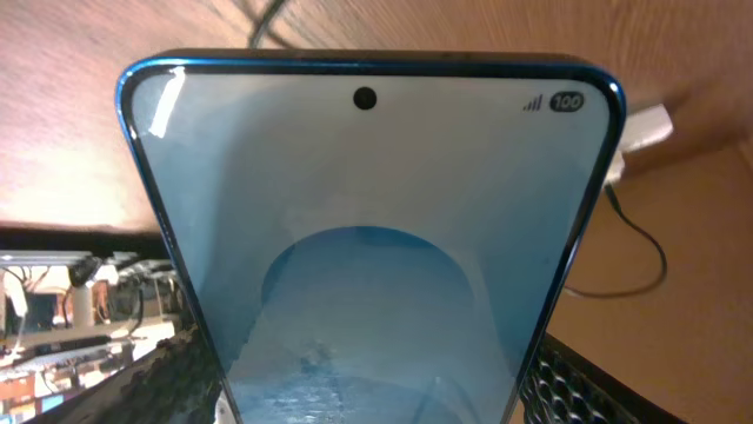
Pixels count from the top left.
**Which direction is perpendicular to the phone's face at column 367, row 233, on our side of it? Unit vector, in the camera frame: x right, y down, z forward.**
x=-0.04, y=0.53, z=-0.85

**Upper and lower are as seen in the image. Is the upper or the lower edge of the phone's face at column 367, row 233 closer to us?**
Upper

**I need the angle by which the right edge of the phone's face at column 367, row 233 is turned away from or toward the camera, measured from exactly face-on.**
4 deg toward

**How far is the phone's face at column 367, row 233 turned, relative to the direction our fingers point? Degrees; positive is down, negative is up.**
6

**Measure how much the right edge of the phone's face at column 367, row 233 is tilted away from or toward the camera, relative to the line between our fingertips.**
2 deg toward

